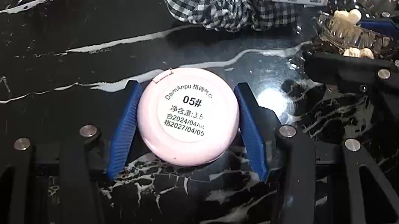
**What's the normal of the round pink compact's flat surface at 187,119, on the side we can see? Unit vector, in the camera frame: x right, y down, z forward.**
x=0.11, y=-0.23, z=-0.97

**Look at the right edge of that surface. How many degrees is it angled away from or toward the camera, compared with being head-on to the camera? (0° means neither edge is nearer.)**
Away by 4 deg

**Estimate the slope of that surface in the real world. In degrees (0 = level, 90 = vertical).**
2 deg

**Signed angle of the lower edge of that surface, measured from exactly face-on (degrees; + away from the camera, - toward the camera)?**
-11

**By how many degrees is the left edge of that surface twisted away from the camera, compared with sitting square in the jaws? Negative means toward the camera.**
-2

